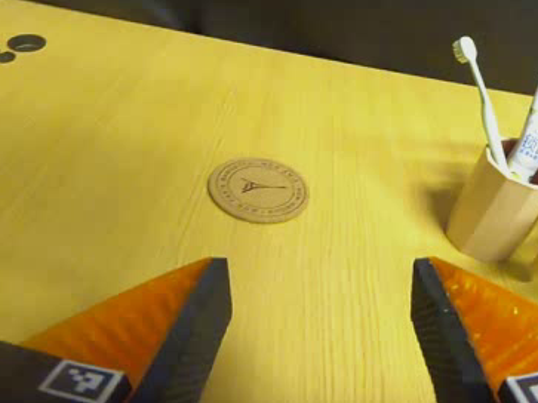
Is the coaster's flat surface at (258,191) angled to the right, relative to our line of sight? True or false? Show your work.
Normal (right, down, forward): (0.17, -0.71, -0.69)
Result: True.
